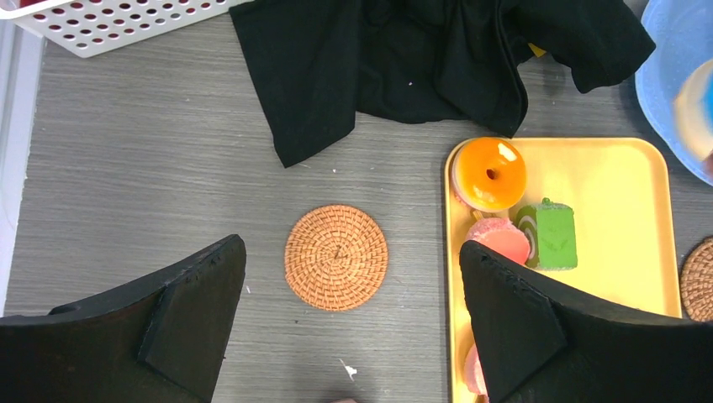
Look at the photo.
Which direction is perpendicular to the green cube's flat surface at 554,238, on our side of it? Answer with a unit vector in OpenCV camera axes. x=0.04, y=-0.09, z=-1.00
